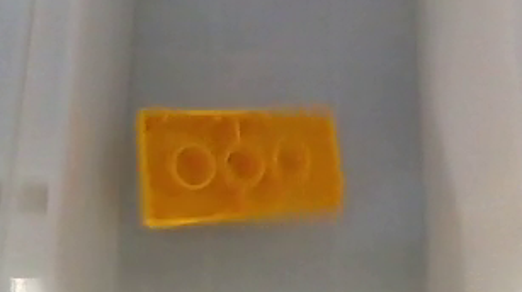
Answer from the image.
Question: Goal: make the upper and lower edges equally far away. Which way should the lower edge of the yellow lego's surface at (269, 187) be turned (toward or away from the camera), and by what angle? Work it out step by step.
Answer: Normal (right, down, forward): x=0.02, y=-0.11, z=-0.99
Result: turn it 3° away from the camera

